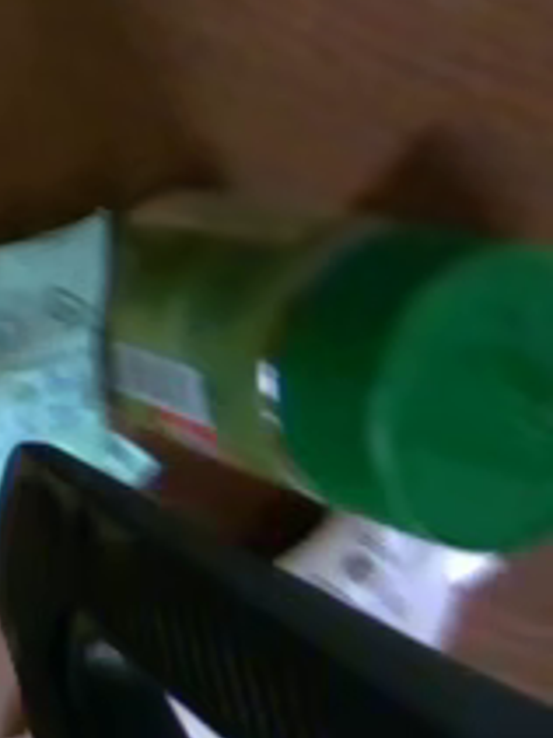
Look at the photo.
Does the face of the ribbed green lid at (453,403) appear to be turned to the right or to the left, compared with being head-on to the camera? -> to the right
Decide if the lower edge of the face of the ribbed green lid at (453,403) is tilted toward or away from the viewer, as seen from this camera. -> away from the viewer
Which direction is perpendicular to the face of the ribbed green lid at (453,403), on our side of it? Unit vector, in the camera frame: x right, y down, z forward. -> [0.73, 0.22, -0.65]
